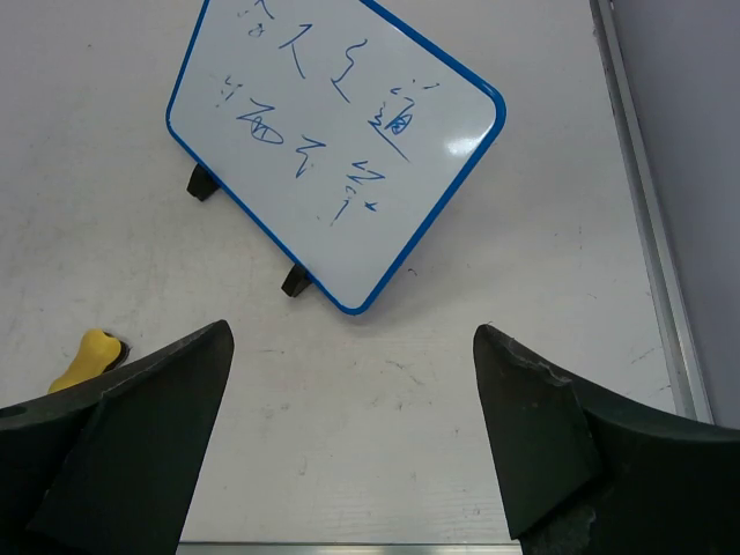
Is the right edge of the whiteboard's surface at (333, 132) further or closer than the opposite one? closer
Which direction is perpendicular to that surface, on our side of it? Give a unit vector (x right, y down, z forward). (-0.52, 0.18, -0.84)
